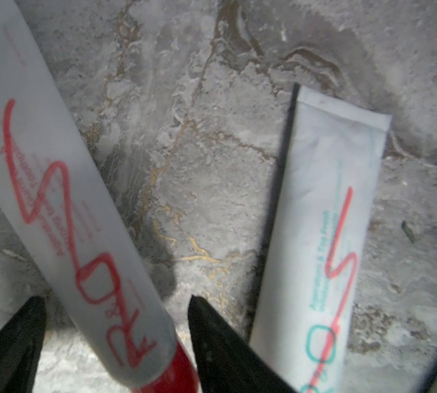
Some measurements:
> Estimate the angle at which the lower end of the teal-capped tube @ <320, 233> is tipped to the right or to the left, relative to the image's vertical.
to the left by 10 degrees
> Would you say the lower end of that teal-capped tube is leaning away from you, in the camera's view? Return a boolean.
false
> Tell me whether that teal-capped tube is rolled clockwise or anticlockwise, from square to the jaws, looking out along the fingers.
clockwise
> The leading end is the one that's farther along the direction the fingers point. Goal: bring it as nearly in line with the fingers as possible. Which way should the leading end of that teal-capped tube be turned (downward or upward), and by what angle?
turn it downward by 57 degrees
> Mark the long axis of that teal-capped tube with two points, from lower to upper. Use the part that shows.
<292, 388> and <347, 79>
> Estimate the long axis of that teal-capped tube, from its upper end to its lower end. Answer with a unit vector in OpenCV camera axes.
[-0.22, 0.96, -0.18]
